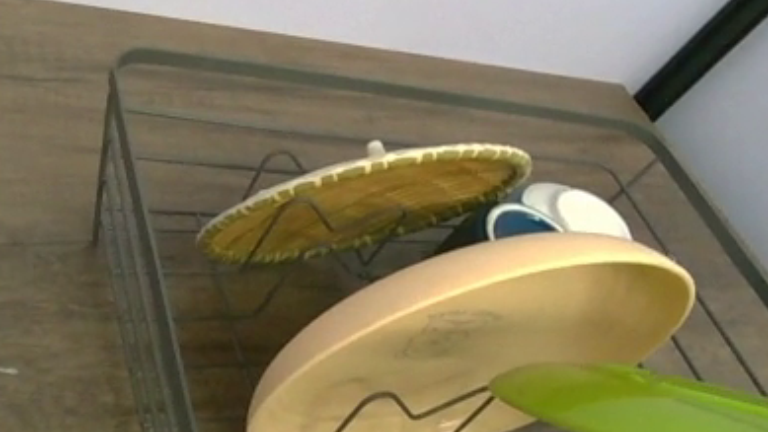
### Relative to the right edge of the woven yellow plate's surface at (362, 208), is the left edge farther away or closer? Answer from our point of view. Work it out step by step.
Normal (right, down, forward): (0.25, 0.94, -0.21)
Result: closer

